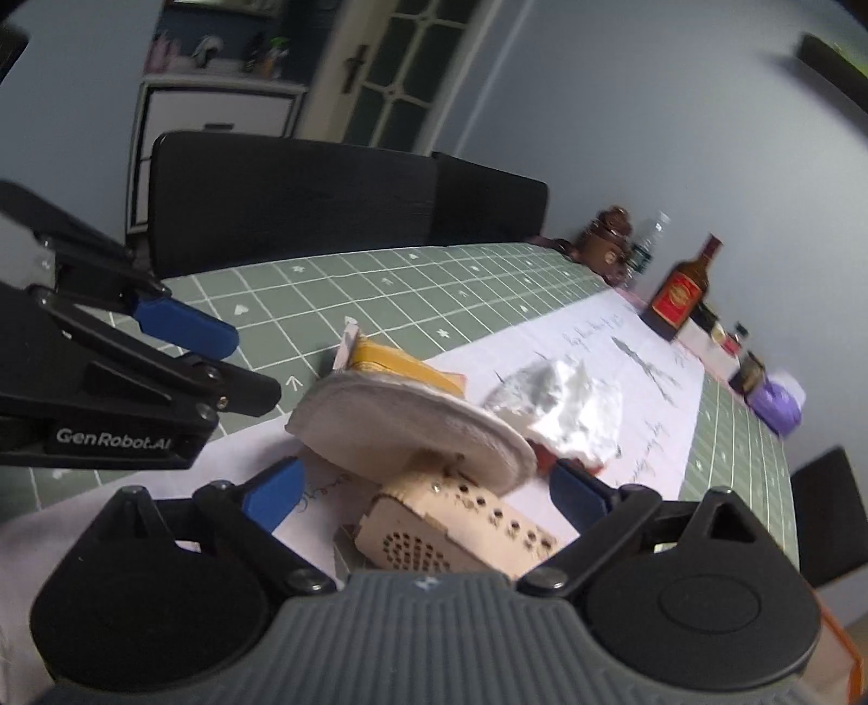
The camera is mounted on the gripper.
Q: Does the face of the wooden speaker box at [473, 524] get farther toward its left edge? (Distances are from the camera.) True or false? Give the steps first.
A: Normal (right, down, forward): (0.37, -0.74, -0.56)
Result: false
